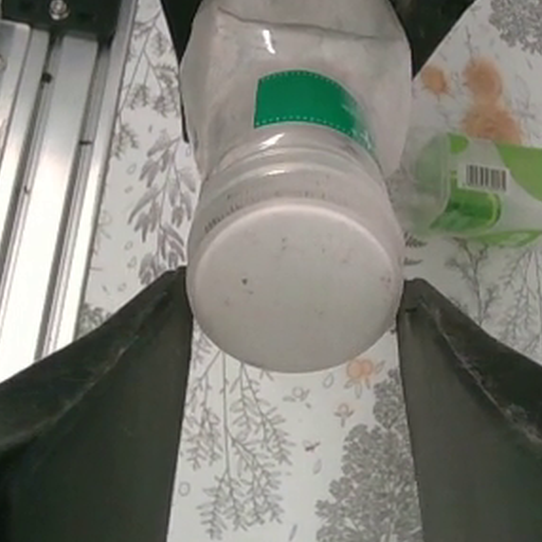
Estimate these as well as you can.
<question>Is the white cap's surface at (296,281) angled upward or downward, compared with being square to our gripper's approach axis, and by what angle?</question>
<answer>Up by 22 degrees.</answer>
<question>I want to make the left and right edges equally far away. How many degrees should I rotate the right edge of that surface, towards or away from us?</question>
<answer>Turn it towards us by 2 degrees.</answer>
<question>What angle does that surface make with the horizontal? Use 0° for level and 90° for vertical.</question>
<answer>49 degrees.</answer>
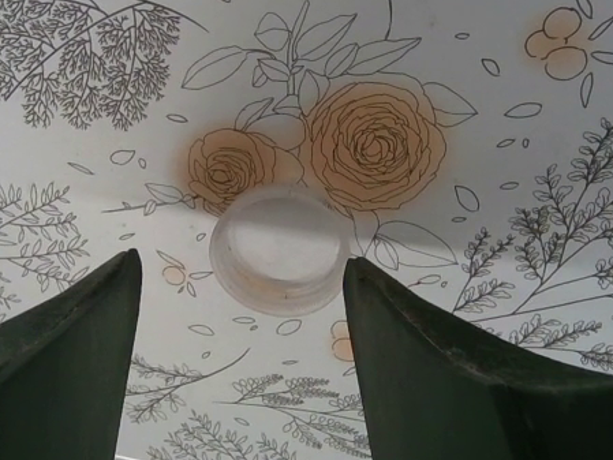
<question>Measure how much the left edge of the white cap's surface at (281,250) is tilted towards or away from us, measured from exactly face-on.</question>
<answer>Away by 8 degrees.</answer>
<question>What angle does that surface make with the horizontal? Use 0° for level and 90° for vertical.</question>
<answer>0 degrees.</answer>
